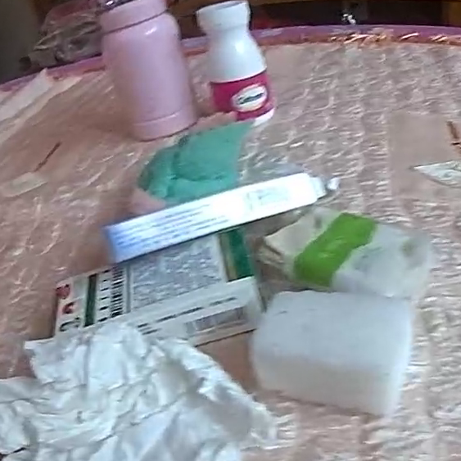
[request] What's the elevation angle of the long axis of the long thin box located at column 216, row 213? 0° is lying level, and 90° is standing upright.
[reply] 9°.
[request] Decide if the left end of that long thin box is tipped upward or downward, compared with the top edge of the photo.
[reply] Down.
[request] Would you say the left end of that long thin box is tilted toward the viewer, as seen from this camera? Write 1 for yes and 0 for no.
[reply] 1
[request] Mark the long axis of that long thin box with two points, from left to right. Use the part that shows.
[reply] column 106, row 250 and column 327, row 181
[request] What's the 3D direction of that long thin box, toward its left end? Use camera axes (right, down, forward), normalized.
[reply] x=-0.90, y=0.29, z=-0.34
